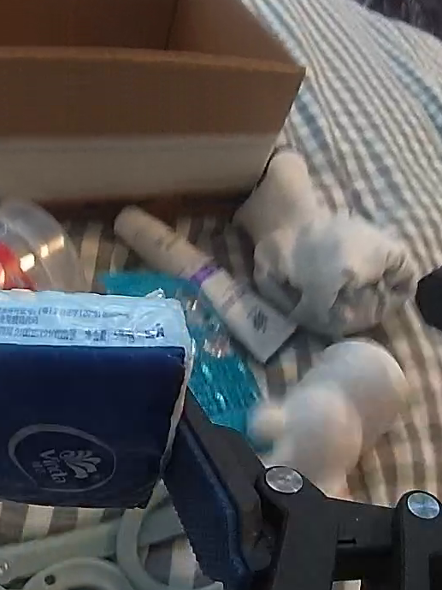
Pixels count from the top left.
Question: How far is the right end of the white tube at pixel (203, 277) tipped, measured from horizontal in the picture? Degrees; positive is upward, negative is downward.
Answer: -39

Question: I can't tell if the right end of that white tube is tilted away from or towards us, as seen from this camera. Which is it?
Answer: Towards.

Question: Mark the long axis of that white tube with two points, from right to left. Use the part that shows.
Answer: (284, 344) and (120, 212)

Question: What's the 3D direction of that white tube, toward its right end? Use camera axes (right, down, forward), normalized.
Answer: x=0.76, y=0.60, z=-0.25

